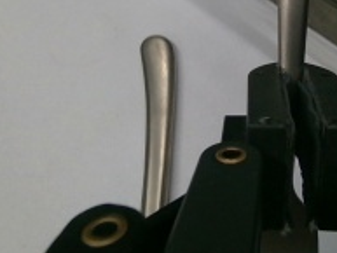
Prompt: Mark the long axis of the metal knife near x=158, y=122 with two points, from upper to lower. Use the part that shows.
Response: x=159, y=35 and x=158, y=214

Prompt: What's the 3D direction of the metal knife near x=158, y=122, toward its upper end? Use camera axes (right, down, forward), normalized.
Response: x=-0.02, y=-0.92, z=0.39

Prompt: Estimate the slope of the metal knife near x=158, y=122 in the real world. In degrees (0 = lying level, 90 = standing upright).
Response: 1 deg

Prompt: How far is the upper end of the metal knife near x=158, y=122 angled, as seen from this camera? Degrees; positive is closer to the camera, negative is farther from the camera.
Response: -25

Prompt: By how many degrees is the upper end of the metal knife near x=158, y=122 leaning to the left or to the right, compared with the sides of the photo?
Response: Right by 1 deg

